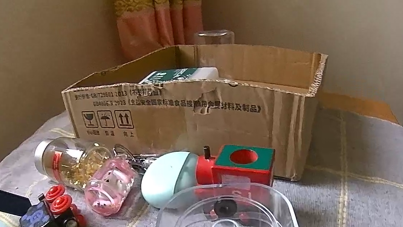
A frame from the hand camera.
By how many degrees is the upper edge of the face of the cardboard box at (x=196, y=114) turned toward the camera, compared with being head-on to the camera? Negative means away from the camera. 24
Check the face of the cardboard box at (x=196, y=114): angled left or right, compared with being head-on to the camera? left
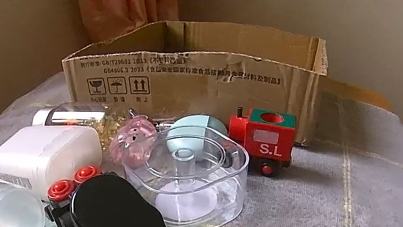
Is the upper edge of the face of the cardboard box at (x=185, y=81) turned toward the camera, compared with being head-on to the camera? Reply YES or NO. YES
